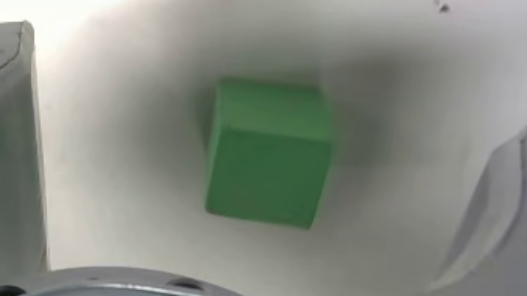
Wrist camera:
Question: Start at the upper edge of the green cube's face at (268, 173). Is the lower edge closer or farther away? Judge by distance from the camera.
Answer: farther away

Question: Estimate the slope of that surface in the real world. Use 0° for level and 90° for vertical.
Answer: 2°

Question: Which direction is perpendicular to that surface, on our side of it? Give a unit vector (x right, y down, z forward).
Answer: [0.06, 0.52, -0.85]

